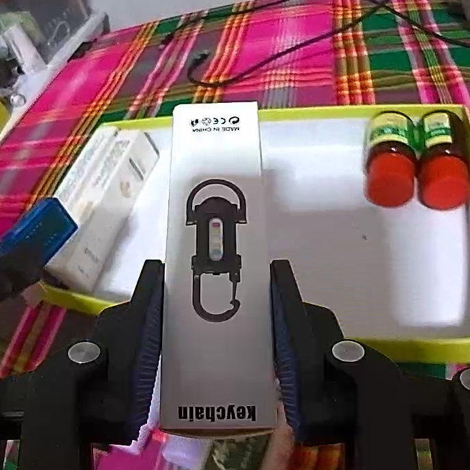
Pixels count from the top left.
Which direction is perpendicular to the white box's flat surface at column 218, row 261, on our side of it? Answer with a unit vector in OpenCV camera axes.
x=-0.04, y=-0.42, z=-0.91

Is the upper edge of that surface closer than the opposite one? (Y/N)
N

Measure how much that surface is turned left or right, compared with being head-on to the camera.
4° left

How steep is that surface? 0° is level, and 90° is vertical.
19°

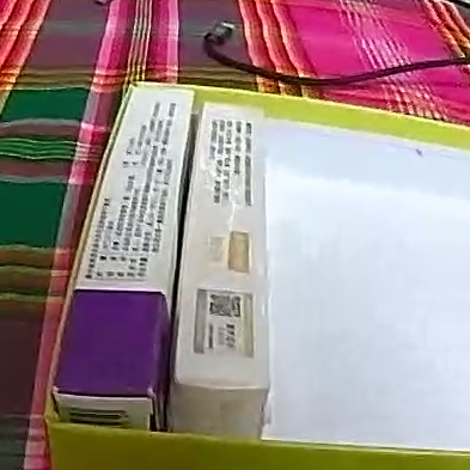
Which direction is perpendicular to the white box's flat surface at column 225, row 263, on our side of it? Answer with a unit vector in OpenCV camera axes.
x=0.15, y=-0.78, z=-0.61

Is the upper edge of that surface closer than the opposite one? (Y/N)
N

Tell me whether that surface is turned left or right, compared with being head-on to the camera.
Right

